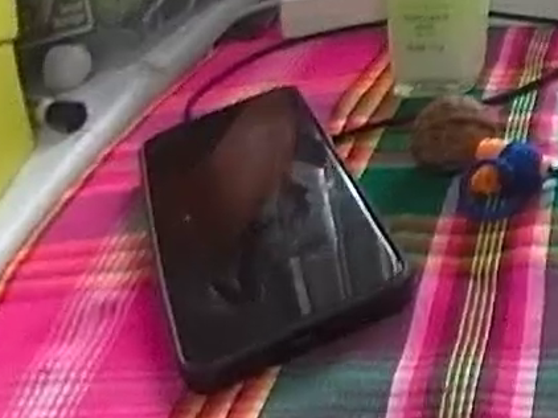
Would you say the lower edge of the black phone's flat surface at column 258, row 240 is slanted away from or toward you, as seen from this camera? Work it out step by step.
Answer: Normal (right, down, forward): (-0.22, -0.82, -0.52)
Result: Toward.
